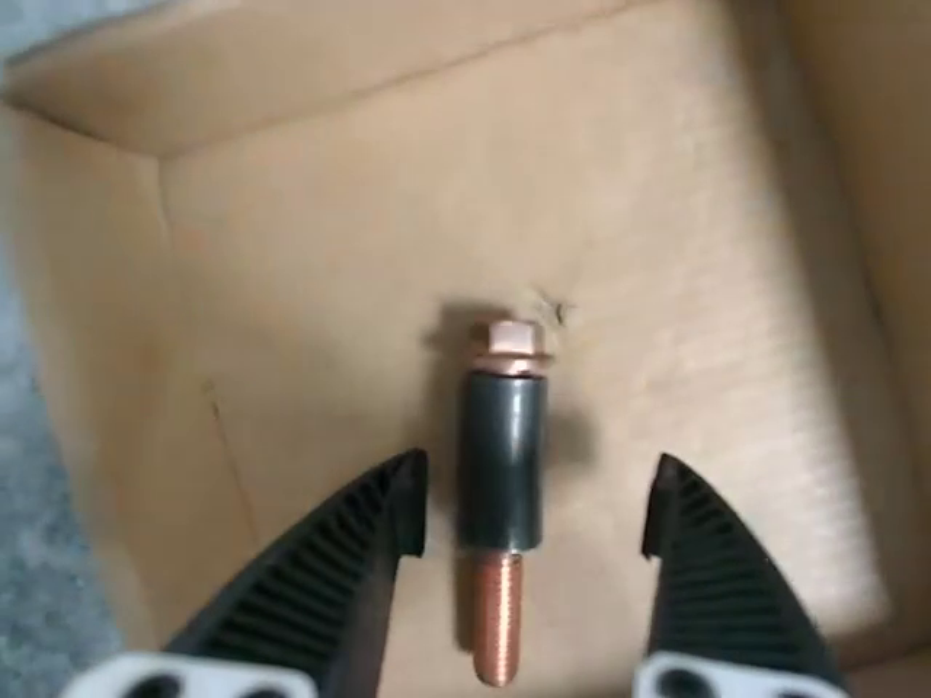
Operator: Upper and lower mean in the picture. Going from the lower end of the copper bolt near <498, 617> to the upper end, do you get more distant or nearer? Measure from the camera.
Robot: Nearer
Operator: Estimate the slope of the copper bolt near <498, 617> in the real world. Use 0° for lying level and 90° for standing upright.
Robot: 2 degrees
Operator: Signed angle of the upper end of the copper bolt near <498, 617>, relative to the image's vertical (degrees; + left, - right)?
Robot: -2
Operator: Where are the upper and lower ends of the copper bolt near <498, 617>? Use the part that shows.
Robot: <500, 553> and <496, 686>
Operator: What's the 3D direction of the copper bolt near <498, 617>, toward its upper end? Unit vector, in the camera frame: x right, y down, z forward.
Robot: [0.02, -1.00, -0.07]
